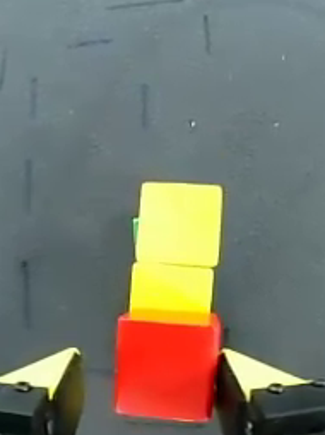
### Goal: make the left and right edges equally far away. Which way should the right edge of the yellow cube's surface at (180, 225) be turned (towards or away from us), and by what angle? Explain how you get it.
Normal (right, down, forward): [-0.09, -0.15, -0.98]
Result: turn it away from us by 3 degrees

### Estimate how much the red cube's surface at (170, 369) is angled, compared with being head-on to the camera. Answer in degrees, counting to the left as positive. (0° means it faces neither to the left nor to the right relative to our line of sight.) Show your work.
Normal (right, down, forward): [-0.10, -0.24, -0.96]
Result: 5

